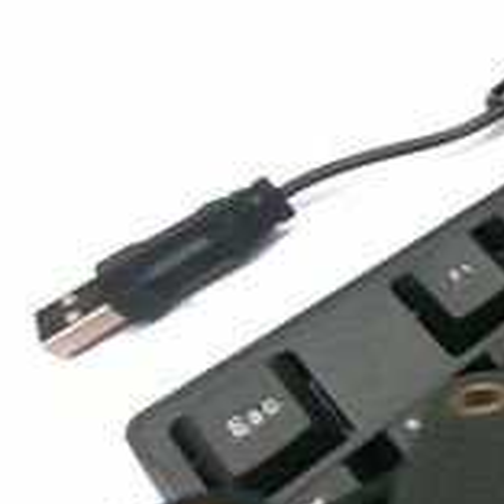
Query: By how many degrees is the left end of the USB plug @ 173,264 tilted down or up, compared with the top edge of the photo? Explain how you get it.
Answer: Ends: left 42,343; right 283,197
Result: down by 31°
